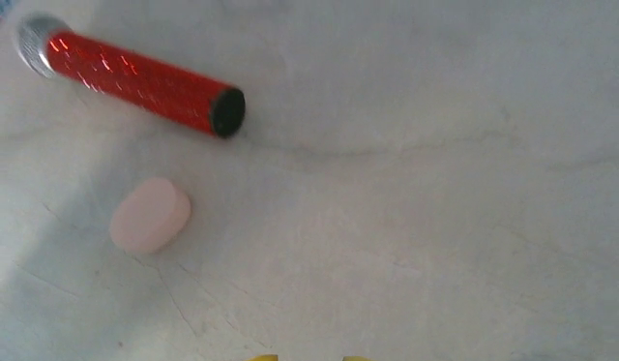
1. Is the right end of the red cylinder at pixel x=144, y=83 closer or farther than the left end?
closer
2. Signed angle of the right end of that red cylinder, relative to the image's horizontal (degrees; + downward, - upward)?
20
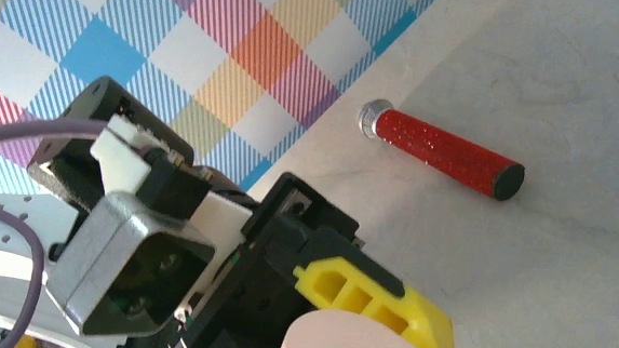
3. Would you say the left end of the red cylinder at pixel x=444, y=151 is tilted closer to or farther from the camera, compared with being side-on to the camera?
farther from the camera
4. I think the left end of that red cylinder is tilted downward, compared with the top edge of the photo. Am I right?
no
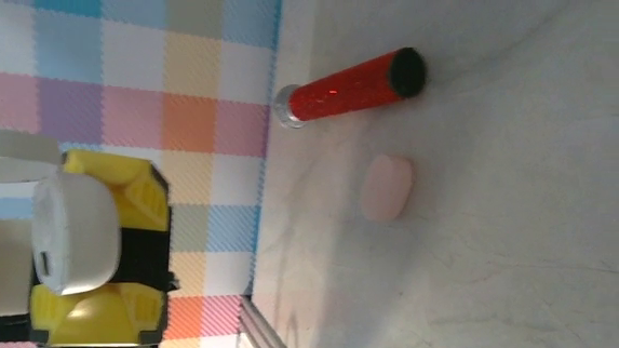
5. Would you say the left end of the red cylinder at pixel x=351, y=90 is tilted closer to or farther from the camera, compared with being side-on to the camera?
farther from the camera
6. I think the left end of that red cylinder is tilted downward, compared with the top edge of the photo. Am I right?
yes
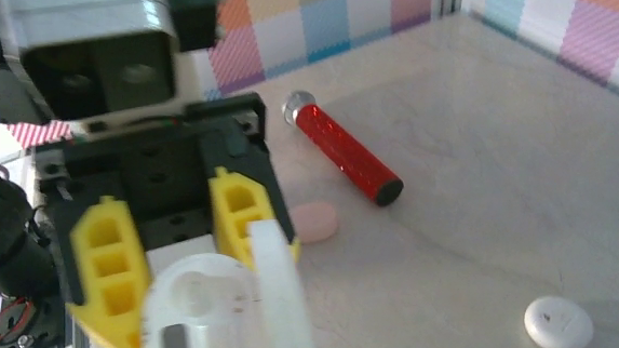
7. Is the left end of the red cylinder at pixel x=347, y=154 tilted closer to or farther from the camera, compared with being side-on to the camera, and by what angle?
41° farther from the camera
